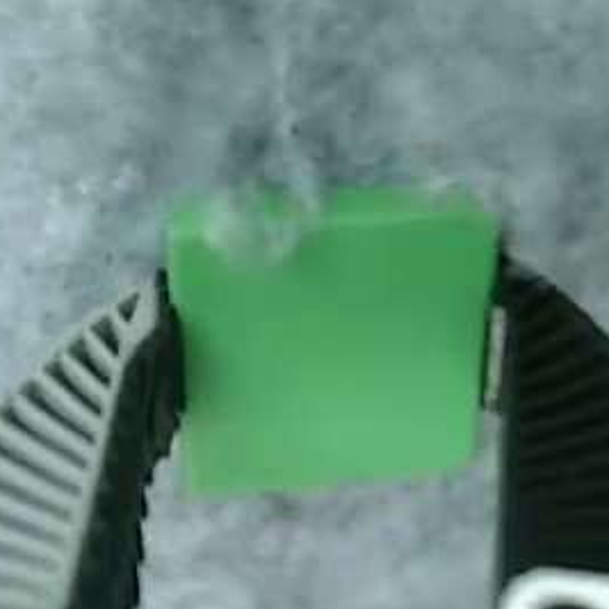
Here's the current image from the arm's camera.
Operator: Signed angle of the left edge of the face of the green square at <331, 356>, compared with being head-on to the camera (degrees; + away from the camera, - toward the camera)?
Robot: -6
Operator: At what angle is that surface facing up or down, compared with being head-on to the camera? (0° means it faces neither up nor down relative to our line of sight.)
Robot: 35° down
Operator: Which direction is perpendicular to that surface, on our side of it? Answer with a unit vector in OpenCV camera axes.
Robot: [0.06, 0.53, -0.84]
